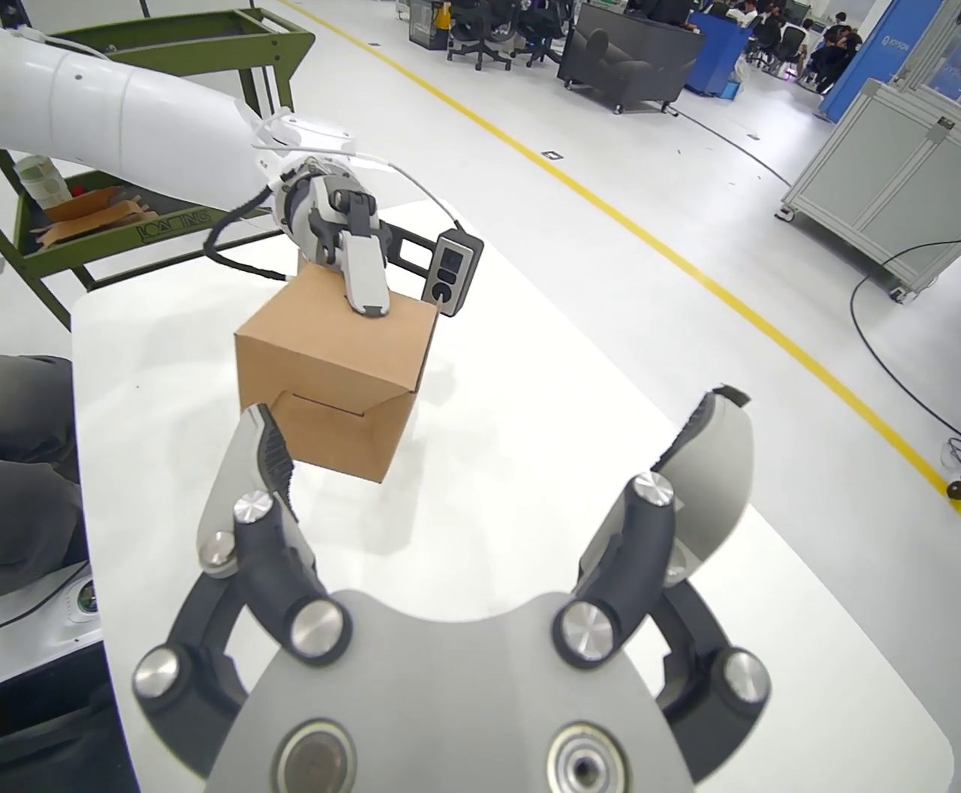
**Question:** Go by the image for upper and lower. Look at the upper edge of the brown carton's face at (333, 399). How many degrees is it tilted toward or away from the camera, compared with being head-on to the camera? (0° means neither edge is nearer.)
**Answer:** Toward the camera by 39°.

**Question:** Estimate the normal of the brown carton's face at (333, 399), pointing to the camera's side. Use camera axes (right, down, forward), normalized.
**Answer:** (0.00, 0.59, -0.81)

